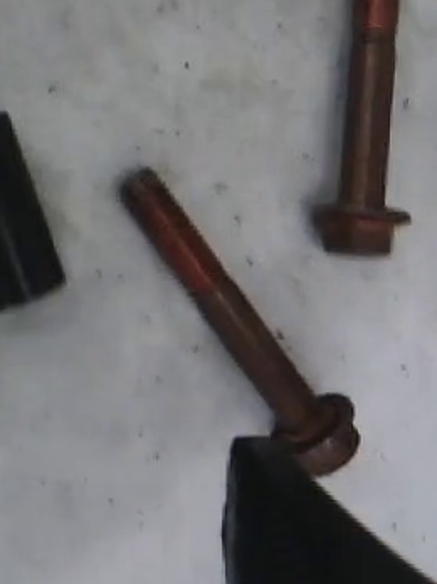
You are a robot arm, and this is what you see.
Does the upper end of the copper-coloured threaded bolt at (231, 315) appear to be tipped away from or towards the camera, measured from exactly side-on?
Towards the camera

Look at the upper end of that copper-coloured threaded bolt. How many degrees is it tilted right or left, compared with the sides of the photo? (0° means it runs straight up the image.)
36 degrees left

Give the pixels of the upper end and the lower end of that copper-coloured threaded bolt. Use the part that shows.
(129, 175) and (342, 466)

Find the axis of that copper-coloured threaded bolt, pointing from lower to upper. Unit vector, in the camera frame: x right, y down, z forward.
x=-0.56, y=-0.78, z=-0.28

